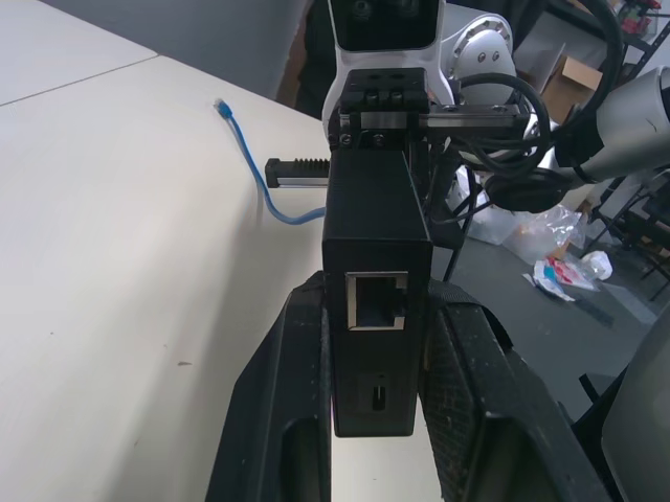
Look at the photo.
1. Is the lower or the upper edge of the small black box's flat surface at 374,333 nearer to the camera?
the upper edge
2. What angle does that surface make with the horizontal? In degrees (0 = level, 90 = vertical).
80 degrees
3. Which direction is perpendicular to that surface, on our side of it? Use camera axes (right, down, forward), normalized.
x=-0.09, y=0.38, z=-0.92
